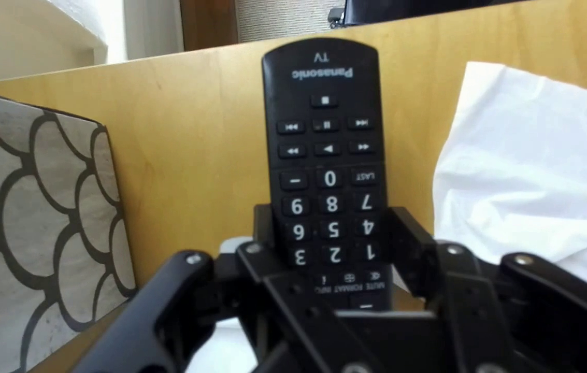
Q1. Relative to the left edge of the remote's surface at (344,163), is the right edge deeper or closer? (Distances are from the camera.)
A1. deeper

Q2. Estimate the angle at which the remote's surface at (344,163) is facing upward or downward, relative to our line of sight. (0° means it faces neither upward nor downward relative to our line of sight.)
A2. upward by 3°

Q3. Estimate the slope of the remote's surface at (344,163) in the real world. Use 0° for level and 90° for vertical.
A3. 8°

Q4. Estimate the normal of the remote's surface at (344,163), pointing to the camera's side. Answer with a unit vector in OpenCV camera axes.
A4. x=0.14, y=0.01, z=-0.99

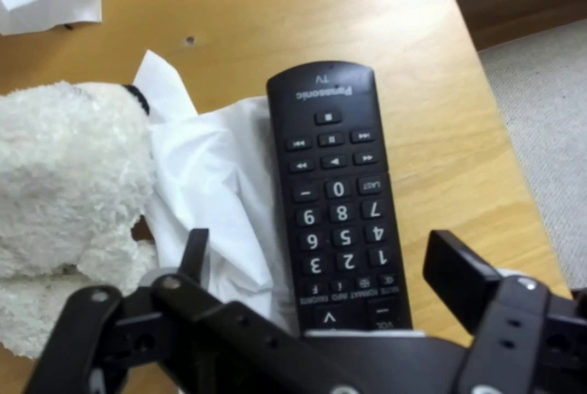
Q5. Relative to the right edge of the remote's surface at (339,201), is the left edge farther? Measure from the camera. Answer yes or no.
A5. no

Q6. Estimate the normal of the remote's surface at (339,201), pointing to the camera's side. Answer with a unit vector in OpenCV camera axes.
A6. x=0.13, y=-0.09, z=-0.99

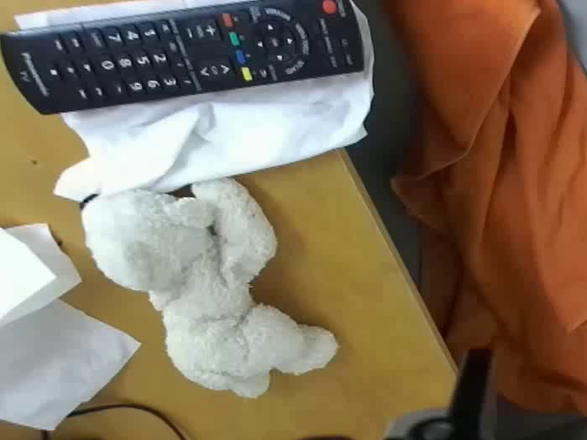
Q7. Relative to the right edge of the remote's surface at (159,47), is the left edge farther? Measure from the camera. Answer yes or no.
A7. yes

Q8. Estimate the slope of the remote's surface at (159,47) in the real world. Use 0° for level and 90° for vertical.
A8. 0°

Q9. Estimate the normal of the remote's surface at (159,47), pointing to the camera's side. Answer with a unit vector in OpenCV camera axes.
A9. x=-0.18, y=0.41, z=-0.89

